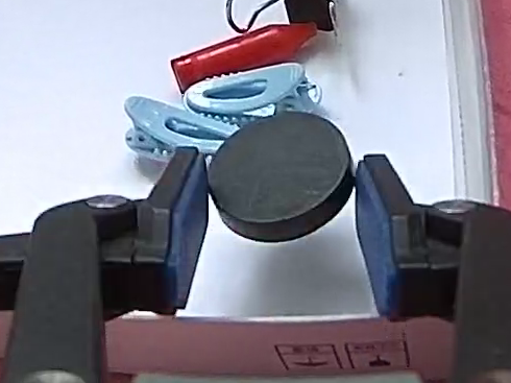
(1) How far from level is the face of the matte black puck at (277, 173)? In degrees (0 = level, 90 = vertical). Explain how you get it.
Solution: Normal (right, down, forward): x=-0.18, y=-0.61, z=-0.77
Up: x=-0.21, y=-0.58, z=-0.79
Result: 3 deg.
